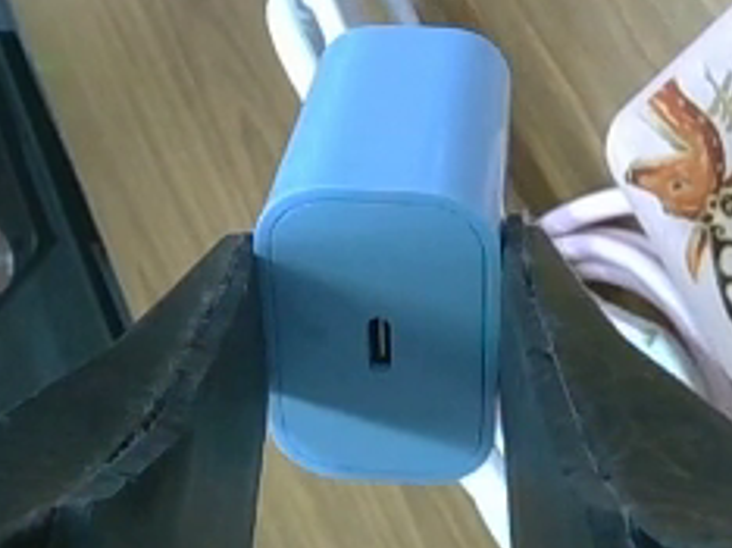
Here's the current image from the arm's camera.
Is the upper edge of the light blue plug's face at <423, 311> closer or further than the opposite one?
closer
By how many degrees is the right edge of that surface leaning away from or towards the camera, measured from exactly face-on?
5° towards
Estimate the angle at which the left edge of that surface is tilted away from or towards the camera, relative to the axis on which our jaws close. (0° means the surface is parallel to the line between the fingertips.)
4° away
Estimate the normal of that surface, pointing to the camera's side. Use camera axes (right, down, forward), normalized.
[-0.12, 0.44, -0.89]
